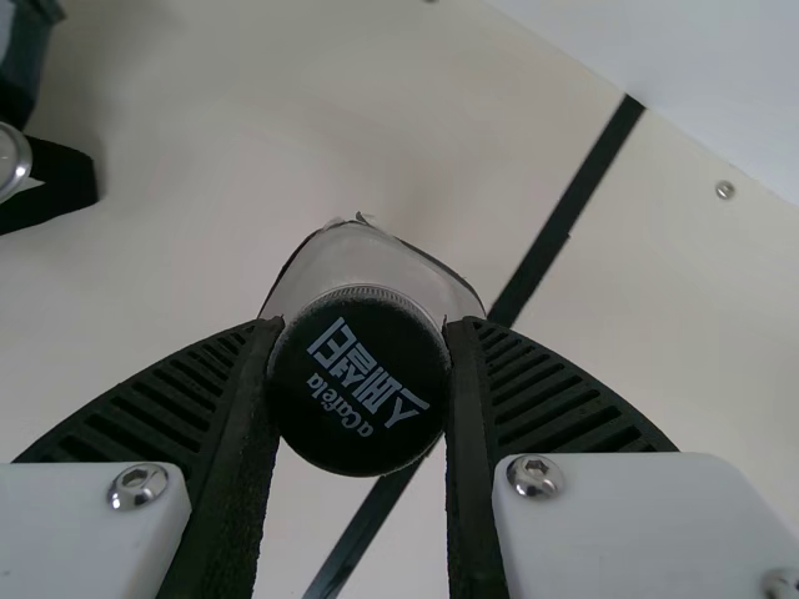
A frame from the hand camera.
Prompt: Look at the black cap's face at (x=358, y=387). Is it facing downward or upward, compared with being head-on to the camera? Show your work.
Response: Normal (right, down, forward): [0.01, 0.23, -0.97]
Result: Downward.

